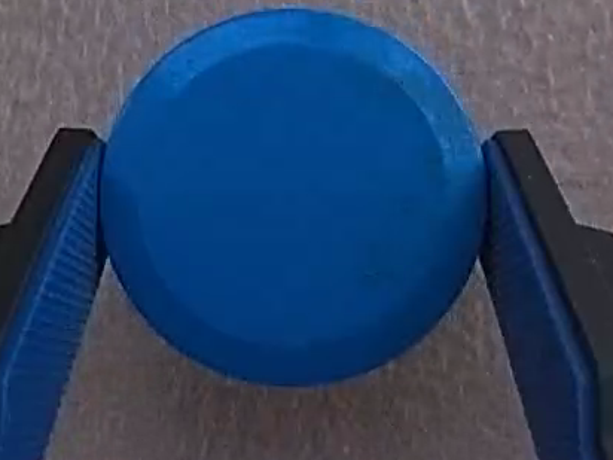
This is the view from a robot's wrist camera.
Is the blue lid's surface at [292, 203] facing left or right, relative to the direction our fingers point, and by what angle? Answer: 3° left.
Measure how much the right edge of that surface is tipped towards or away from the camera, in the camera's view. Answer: 2° towards.
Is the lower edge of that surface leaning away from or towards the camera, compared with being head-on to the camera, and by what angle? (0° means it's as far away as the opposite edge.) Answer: 1° away.
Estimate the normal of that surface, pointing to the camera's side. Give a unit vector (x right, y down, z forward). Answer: [-0.02, 0.05, -1.00]
